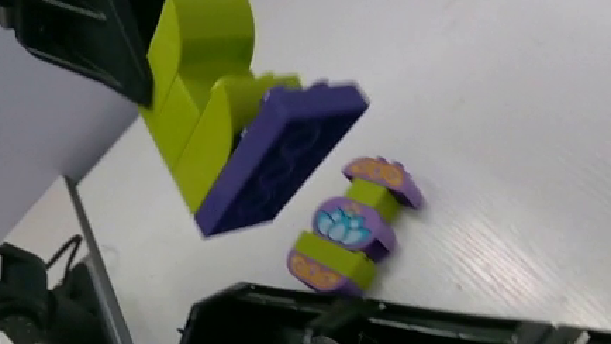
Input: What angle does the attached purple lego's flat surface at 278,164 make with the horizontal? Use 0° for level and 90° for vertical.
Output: 72°.
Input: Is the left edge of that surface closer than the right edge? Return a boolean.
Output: True
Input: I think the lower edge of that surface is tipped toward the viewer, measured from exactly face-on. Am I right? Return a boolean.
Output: False
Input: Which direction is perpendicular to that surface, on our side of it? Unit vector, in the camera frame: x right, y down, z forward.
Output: (0.46, 0.78, -0.44)
